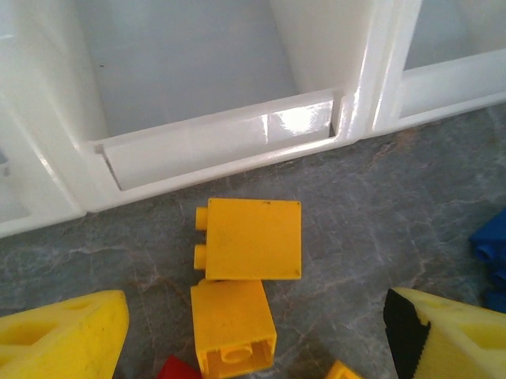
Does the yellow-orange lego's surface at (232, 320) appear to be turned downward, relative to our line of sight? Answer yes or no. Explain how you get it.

Normal (right, down, forward): x=0.10, y=-0.75, z=-0.66
Result: no

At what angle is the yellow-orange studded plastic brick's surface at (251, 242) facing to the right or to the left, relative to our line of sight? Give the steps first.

Normal (right, down, forward): x=0.15, y=-0.16, z=-0.97
Result: 9 deg right

